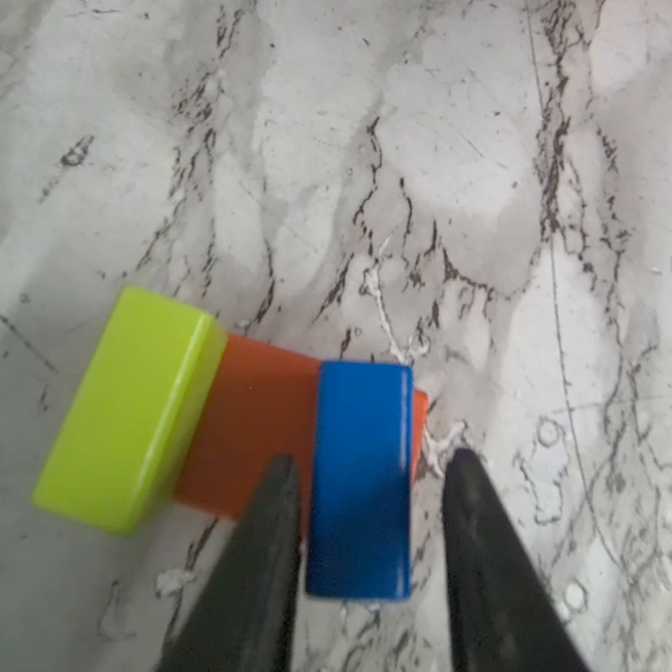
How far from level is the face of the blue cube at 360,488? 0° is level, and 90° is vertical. 4°.
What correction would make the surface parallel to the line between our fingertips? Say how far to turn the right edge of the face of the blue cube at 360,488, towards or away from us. Turn it 1° towards us.
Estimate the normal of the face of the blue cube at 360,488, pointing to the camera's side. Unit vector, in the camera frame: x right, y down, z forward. x=-0.01, y=-0.13, z=-0.99
